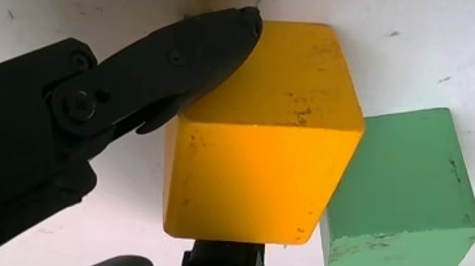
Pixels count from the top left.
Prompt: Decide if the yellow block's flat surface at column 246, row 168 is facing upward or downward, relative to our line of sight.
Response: downward

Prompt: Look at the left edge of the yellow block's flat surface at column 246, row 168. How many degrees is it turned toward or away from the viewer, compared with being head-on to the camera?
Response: 6 degrees toward the viewer

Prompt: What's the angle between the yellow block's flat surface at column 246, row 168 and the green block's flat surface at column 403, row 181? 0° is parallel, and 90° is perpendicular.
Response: 76 degrees

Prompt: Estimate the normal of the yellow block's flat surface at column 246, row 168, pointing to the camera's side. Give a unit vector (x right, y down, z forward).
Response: [0.07, 0.65, -0.75]

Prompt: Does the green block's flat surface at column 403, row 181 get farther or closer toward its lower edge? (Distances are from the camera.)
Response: closer

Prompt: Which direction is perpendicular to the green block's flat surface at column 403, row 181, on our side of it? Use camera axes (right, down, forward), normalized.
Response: [-0.12, -0.56, -0.82]

